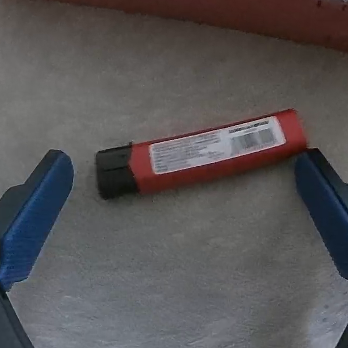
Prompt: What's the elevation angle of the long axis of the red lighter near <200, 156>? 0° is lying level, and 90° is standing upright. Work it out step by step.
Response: Ends: right <303, 129>; left <95, 177>
Axis, left to right (right, down, forward): [0.98, -0.21, -0.06]
Up: [-0.12, -0.28, -0.95]
Result: 0°

